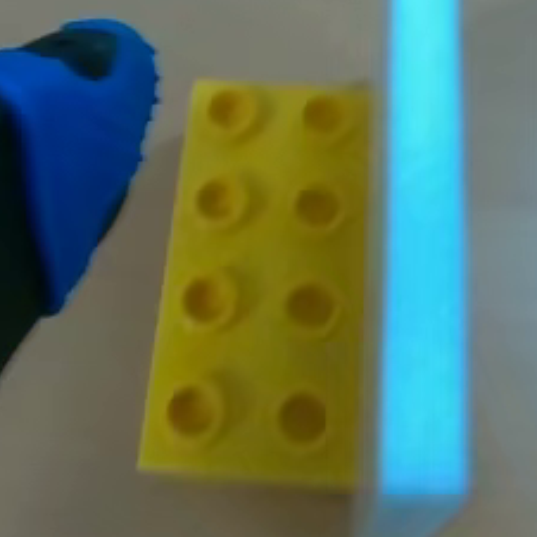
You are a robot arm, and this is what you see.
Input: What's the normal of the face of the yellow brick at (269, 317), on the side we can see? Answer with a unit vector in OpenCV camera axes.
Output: (-0.12, -0.21, -0.97)
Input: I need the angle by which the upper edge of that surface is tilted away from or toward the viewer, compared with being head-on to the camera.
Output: away by 10°
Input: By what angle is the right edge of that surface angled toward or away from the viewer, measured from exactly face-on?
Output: toward by 7°
